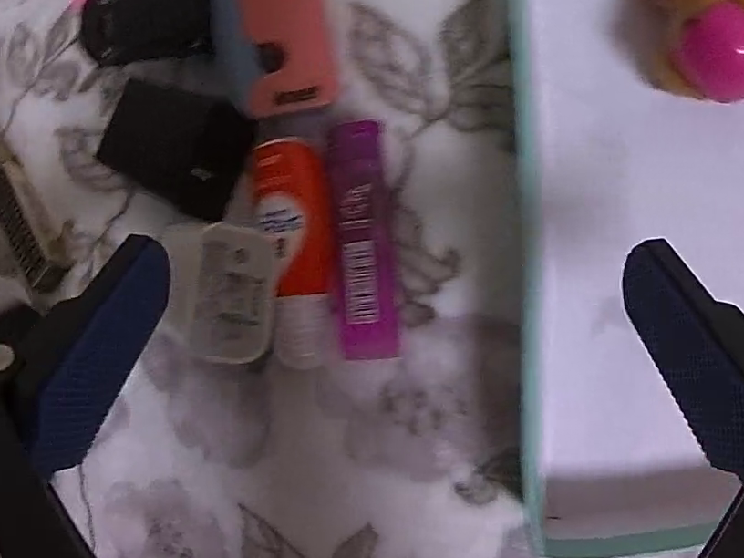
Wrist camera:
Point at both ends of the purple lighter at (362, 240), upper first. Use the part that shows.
(352, 121) and (373, 359)

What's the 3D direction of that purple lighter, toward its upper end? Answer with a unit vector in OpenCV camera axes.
x=-0.09, y=-0.99, z=0.09

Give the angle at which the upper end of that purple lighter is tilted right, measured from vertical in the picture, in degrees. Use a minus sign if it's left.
-5

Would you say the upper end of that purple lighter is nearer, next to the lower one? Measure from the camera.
nope

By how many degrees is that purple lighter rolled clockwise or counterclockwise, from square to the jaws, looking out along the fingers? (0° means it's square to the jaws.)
8 degrees counterclockwise

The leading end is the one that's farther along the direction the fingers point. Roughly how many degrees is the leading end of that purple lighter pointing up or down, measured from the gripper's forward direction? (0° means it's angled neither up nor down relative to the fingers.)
49 degrees up

